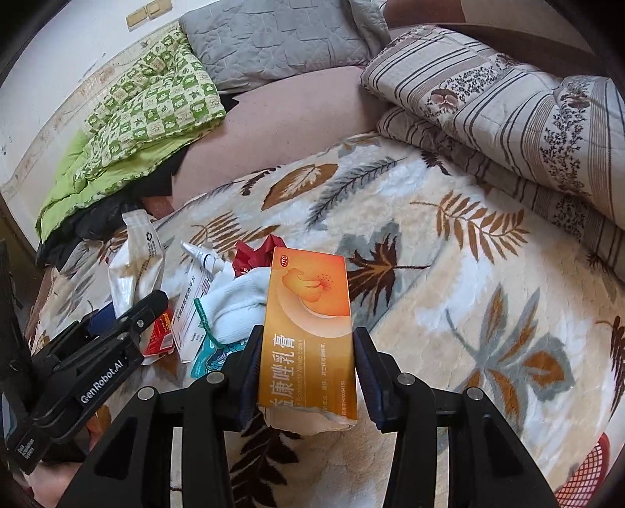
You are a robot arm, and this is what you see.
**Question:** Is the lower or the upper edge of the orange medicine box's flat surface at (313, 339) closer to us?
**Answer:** The lower edge

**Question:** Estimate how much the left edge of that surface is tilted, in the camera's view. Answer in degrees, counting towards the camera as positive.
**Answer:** 13

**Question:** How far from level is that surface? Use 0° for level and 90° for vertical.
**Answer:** 27 degrees

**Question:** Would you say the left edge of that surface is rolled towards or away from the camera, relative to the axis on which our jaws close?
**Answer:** Towards the camera

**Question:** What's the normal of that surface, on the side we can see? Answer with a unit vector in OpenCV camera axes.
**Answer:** [0.22, -0.60, -0.77]

